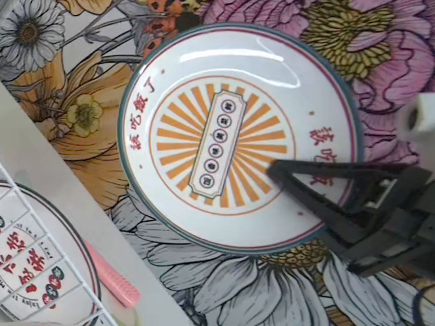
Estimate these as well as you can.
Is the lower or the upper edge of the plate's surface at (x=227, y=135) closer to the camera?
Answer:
The lower edge.
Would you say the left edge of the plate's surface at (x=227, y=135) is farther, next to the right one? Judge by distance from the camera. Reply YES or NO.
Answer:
NO
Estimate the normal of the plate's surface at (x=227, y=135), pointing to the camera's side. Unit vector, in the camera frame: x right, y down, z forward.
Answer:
(0.36, -0.11, -0.93)
